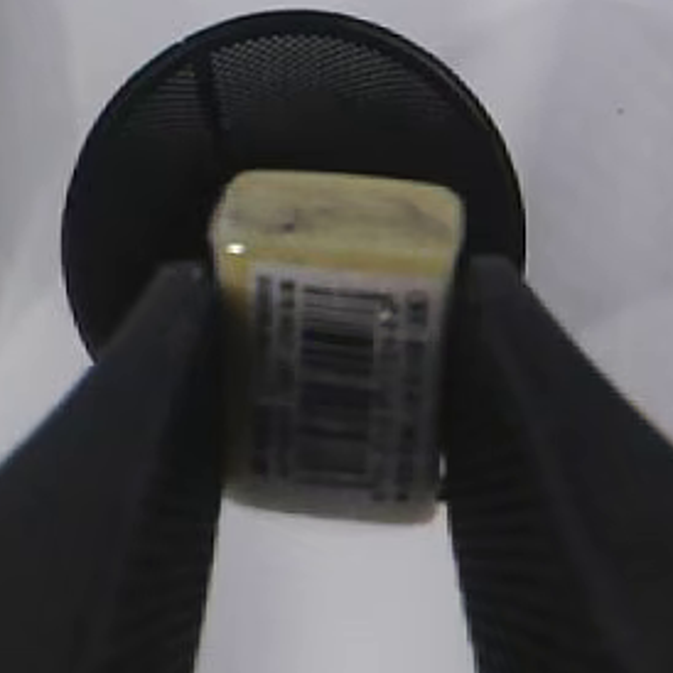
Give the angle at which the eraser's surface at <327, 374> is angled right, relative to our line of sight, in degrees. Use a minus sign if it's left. -7
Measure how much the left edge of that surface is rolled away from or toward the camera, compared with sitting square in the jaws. 7 degrees away
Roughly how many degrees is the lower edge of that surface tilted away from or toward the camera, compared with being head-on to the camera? 33 degrees away
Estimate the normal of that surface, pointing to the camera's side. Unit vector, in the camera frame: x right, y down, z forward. [-0.10, 0.52, -0.85]
